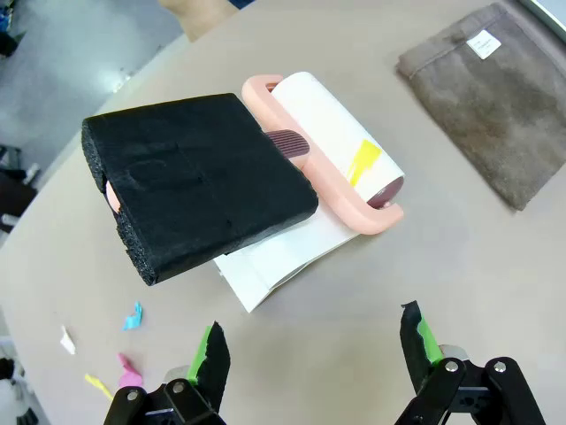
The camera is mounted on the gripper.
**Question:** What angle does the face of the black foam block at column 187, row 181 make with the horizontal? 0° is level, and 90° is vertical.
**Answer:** 43 deg

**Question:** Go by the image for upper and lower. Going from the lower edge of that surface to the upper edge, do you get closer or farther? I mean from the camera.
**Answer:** Farther

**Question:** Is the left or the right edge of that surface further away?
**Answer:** The right edge

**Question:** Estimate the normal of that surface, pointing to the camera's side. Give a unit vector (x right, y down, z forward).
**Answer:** x=0.42, y=-0.52, z=-0.74

